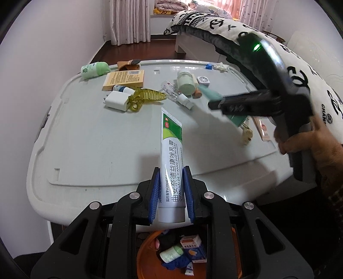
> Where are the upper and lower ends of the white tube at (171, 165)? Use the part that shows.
(170, 107) and (172, 222)
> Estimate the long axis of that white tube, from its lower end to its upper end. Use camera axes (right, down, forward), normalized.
(-0.01, -0.86, 0.52)
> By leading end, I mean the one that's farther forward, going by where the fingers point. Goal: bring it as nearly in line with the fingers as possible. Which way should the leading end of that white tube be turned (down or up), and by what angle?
Turn it down by 44°
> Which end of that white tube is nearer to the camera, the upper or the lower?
Lower
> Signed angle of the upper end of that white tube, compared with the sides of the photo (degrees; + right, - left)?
-1
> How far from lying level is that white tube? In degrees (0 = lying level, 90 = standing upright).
2°
